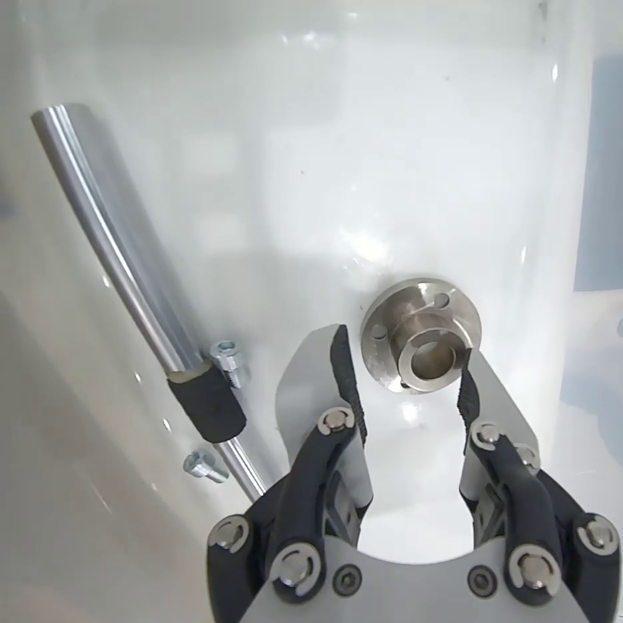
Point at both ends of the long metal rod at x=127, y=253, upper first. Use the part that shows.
x=73, y=103 and x=181, y=373
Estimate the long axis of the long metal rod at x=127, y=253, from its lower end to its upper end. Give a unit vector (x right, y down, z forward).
(-0.27, -0.95, -0.13)
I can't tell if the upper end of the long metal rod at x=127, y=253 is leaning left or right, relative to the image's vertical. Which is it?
Left
